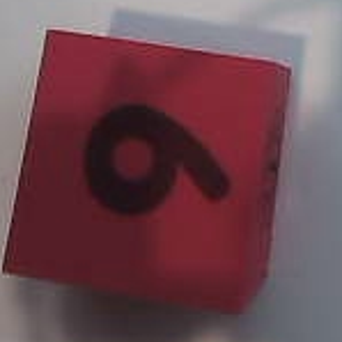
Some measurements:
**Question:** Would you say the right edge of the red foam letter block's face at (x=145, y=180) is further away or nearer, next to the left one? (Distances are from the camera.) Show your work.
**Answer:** Normal (right, down, forward): [-0.18, 0.04, -0.98]
Result: nearer

